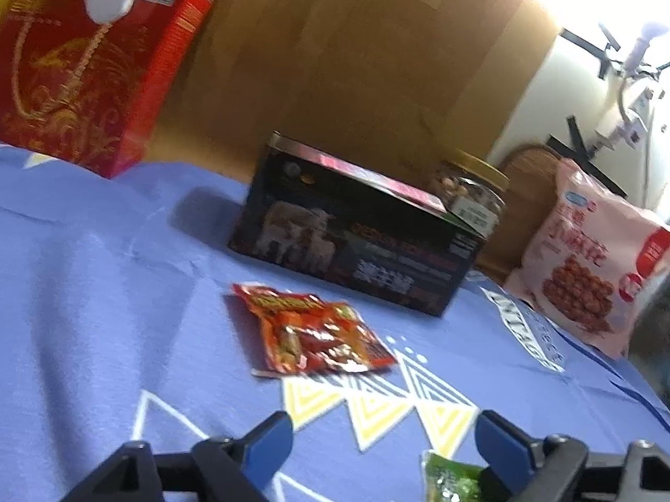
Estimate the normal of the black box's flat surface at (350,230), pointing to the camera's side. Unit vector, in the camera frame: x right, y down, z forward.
(0.14, 0.36, -0.92)

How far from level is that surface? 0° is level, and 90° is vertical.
86°.

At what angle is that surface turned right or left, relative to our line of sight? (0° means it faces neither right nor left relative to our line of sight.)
11° right.

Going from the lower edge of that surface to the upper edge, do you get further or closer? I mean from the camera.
Closer.

